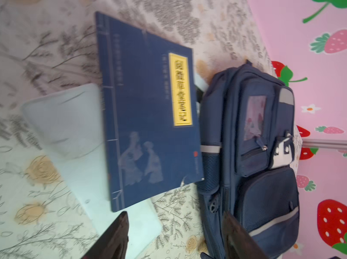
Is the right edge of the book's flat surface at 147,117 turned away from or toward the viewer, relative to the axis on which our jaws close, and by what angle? 38 degrees away
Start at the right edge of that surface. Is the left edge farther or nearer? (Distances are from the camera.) nearer
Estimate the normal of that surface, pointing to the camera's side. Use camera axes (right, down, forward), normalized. (0.61, -0.05, -0.79)
